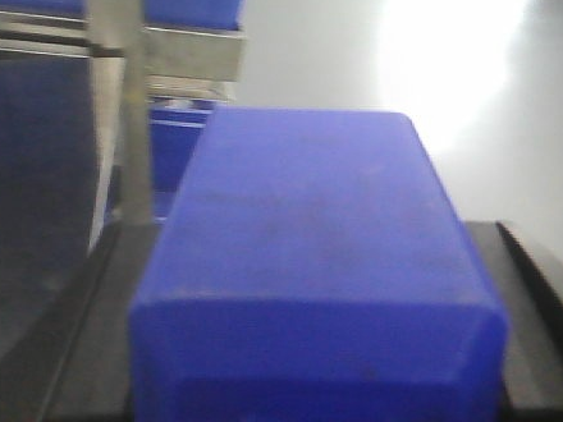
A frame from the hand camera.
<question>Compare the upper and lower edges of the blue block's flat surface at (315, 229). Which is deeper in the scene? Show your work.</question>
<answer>Normal (right, down, forward): x=0.00, y=-0.86, z=-0.51
Result: Upper</answer>
